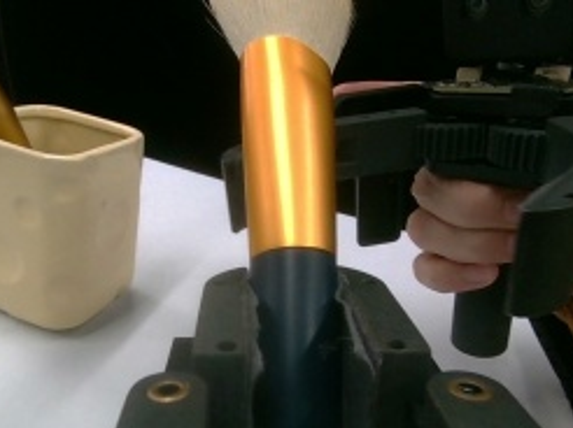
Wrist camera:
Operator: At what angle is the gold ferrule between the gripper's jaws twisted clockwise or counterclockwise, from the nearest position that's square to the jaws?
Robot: 0 degrees
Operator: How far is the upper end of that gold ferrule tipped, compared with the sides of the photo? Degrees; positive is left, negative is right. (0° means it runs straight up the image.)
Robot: 1
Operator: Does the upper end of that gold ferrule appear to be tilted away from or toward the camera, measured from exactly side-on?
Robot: away from the camera
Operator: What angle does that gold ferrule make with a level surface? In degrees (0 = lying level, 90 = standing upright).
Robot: 45 degrees
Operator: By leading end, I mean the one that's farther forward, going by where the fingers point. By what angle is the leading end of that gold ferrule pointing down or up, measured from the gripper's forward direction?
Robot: up by 60 degrees
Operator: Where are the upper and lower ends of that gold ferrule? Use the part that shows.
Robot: <285, 35> and <290, 255>
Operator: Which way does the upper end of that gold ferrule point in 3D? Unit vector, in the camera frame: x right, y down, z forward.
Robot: x=-0.02, y=-0.94, z=0.35
